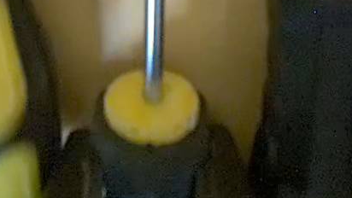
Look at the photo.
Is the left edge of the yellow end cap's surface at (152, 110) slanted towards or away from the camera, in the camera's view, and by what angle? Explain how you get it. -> Normal (right, down, forward): (0.06, -0.53, -0.85)
Result: Towards the camera by 2°
